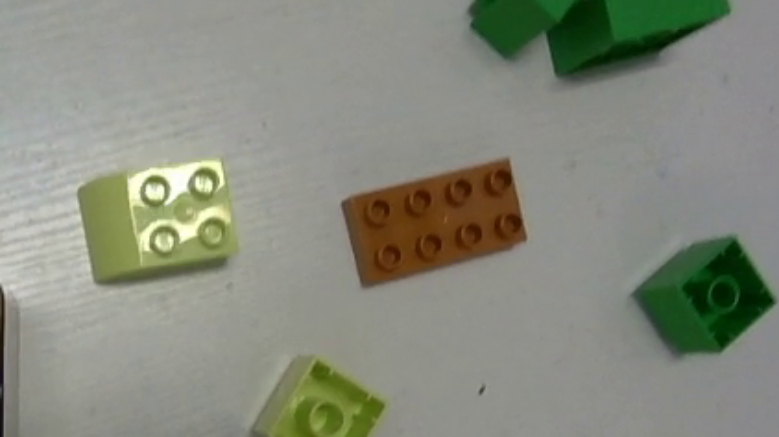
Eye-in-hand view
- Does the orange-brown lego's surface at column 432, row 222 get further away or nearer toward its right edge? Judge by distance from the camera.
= Further away.
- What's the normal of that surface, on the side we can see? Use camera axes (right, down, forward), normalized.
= x=0.40, y=-0.16, z=-0.90
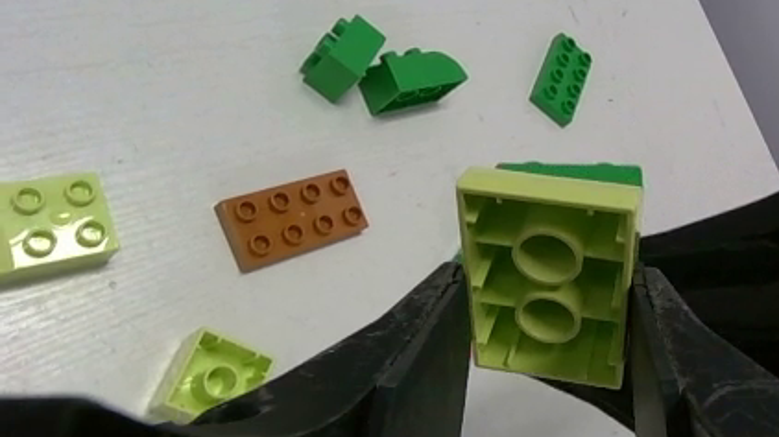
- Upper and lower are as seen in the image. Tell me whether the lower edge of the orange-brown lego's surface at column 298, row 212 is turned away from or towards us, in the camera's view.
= Towards.
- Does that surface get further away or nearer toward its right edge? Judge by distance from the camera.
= Further away.
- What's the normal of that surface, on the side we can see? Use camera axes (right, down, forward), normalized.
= x=0.50, y=-0.26, z=-0.83
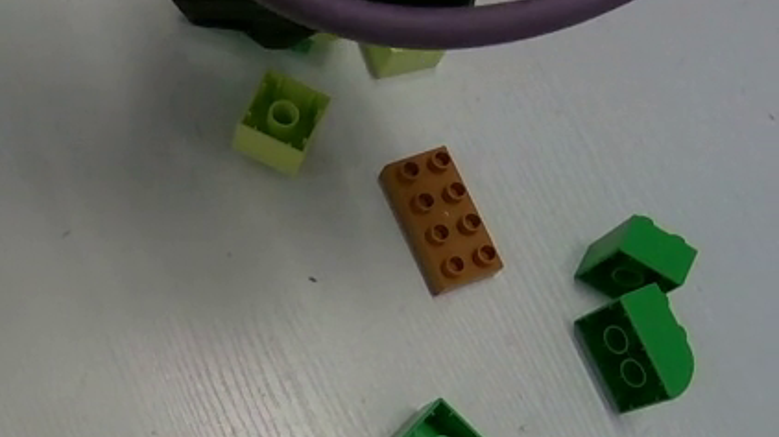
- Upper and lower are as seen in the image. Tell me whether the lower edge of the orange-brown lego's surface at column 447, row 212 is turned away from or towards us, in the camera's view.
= Towards.
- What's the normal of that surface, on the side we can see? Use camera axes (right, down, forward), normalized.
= x=0.28, y=-0.43, z=-0.86
